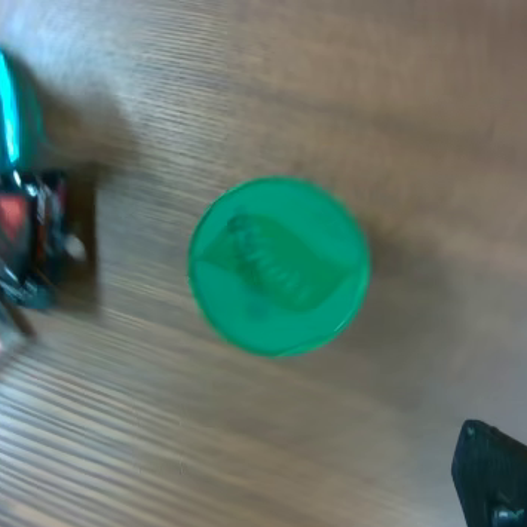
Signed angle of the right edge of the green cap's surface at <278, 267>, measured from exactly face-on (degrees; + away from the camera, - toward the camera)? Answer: -5
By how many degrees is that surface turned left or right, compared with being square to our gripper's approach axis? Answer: Left by 12 deg
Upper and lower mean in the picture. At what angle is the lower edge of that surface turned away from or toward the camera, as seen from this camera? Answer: Away by 4 deg
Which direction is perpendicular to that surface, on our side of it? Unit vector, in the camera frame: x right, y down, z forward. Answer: [-0.11, 0.07, -0.99]
